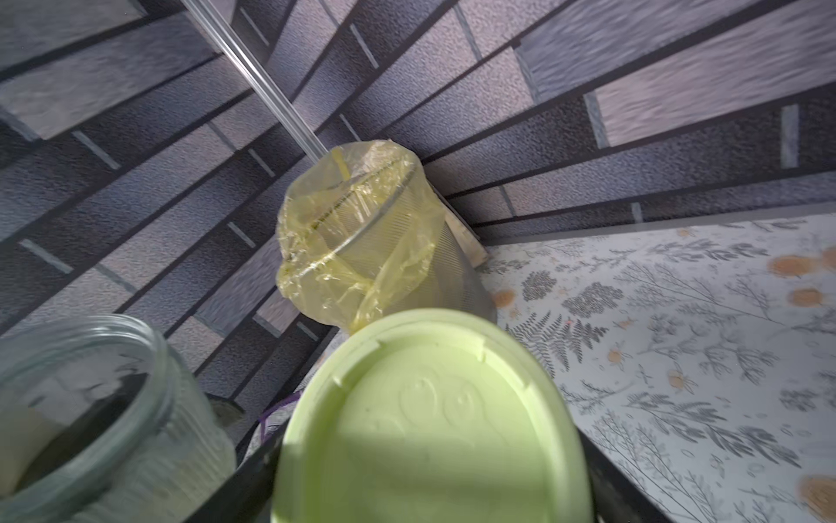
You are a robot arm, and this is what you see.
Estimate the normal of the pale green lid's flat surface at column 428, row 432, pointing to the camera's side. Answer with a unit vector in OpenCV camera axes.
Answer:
[-0.04, -0.35, -0.94]
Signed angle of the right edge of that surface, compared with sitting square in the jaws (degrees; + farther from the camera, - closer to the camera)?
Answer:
-1
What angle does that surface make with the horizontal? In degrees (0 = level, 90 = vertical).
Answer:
47°.
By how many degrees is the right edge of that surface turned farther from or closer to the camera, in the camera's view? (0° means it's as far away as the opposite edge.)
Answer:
0°.
